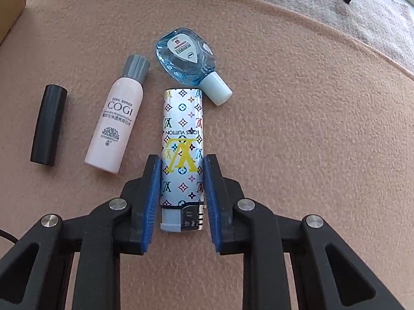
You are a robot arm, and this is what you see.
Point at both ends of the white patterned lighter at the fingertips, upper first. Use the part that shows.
(185, 88) and (180, 232)
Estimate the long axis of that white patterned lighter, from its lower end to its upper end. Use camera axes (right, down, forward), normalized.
(0.01, -0.99, 0.13)
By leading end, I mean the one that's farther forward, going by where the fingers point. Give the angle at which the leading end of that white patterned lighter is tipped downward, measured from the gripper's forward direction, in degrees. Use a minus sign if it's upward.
-55
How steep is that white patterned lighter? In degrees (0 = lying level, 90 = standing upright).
0°.
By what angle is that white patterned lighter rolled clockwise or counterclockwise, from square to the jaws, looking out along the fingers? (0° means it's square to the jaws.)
Clockwise by 2°.
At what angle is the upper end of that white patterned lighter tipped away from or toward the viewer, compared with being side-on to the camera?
Away from the viewer by 7°.
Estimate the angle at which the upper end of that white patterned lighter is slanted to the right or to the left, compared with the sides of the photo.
To the right by 2°.
